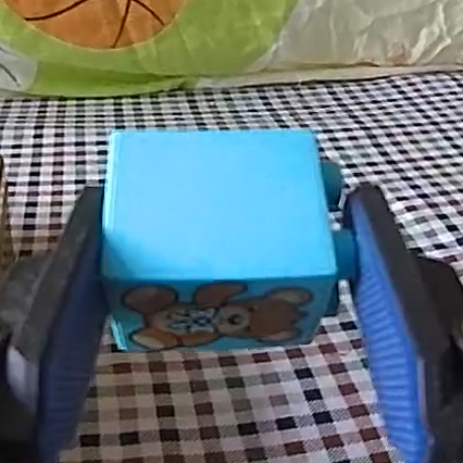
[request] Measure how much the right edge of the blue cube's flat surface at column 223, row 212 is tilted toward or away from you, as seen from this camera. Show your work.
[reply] Normal (right, down, forward): [0.04, -0.46, -0.89]
Result: Away by 2 degrees.
